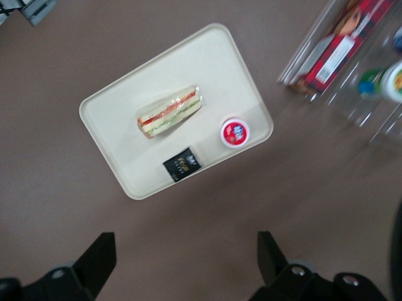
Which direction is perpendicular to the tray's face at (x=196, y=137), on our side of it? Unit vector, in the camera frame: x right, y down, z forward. x=-0.09, y=0.21, z=-0.97
